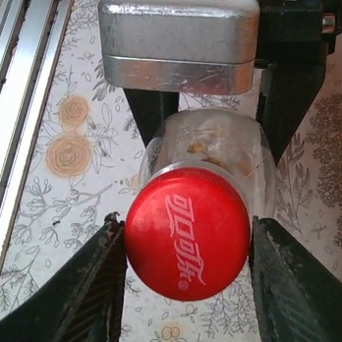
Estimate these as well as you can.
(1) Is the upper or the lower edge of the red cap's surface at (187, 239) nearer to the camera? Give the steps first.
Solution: Normal (right, down, forward): x=-0.11, y=0.24, z=-0.97
Result: Upper.
